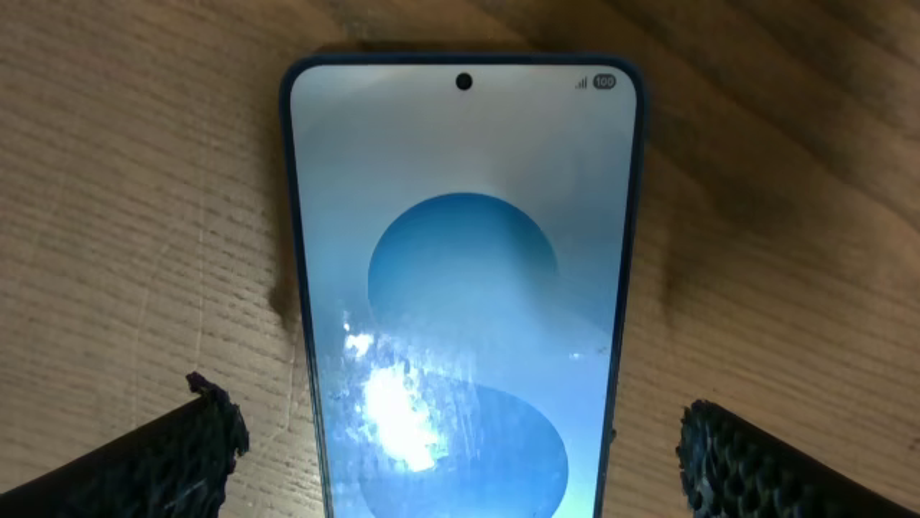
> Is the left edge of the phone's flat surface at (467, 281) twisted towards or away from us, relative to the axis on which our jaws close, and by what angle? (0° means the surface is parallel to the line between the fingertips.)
2 degrees towards
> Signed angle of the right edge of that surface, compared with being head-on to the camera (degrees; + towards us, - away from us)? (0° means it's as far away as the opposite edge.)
-2
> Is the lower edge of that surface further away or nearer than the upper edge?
further away
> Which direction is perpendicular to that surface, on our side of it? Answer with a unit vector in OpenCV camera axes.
(0.02, 0.29, -0.96)
